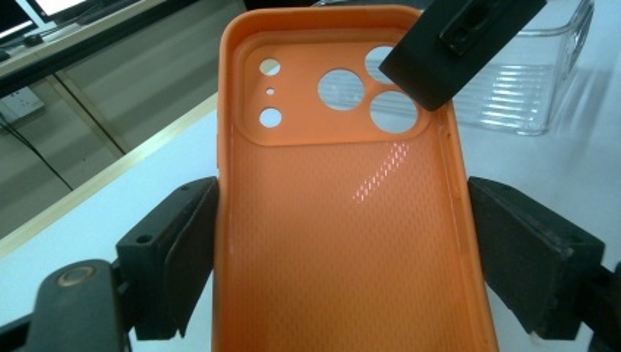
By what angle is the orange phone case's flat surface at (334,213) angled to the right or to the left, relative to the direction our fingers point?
0 degrees
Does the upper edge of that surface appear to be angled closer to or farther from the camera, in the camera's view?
Farther
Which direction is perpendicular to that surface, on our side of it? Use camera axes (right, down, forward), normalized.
(0.00, -0.26, -0.97)
